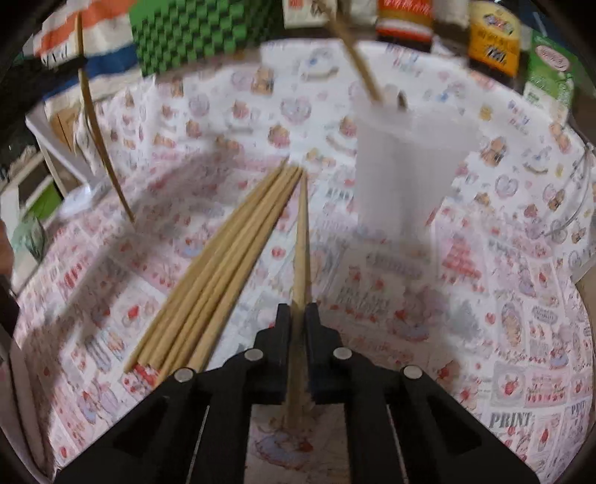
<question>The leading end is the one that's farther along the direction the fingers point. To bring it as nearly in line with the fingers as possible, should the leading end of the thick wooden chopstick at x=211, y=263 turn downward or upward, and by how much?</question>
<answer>turn it 36° down</answer>
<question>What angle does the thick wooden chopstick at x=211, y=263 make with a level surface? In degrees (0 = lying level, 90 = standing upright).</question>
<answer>0°</answer>
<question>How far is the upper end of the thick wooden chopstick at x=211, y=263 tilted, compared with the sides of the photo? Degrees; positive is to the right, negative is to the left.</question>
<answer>33</answer>
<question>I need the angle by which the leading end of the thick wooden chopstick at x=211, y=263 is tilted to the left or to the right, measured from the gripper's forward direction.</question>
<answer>22° right</answer>
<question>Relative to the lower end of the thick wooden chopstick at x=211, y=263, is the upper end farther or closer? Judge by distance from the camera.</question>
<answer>farther</answer>
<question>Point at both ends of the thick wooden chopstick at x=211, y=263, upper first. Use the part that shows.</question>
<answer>x=282, y=165 and x=152, y=367</answer>
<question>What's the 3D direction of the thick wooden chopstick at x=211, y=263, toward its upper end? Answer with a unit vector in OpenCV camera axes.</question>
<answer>[0.31, -0.71, 0.63]</answer>
